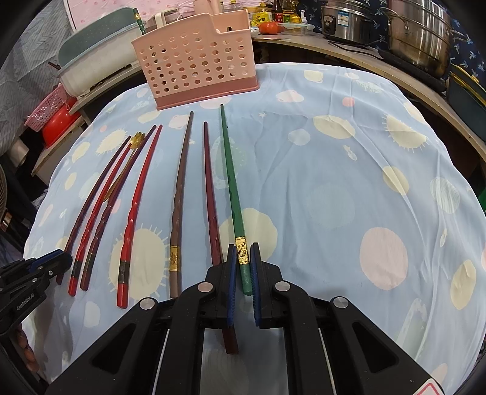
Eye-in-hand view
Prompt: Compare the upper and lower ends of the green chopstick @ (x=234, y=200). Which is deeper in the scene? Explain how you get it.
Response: Ends: upper (x=221, y=104); lower (x=249, y=295)
Axis, lower to upper (right, down, forward): x=-0.14, y=-0.79, z=0.60
Result: upper

